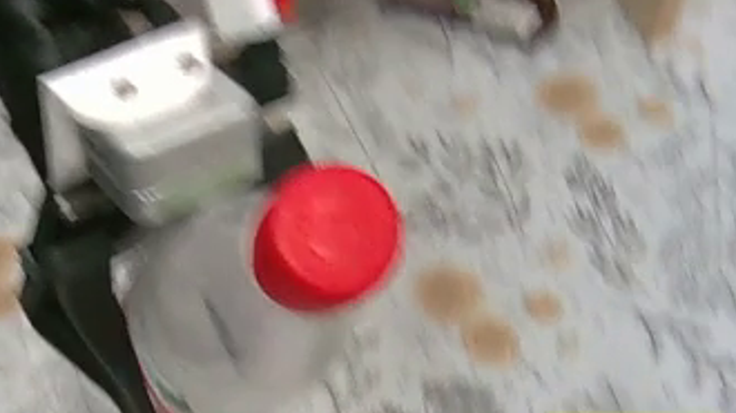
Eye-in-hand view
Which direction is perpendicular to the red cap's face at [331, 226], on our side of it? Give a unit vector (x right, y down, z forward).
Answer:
(0.23, -0.31, -0.92)
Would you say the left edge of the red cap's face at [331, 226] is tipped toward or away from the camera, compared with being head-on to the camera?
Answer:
toward
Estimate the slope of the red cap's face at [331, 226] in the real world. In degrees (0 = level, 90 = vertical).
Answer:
27°
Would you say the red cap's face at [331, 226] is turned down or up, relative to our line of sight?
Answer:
up
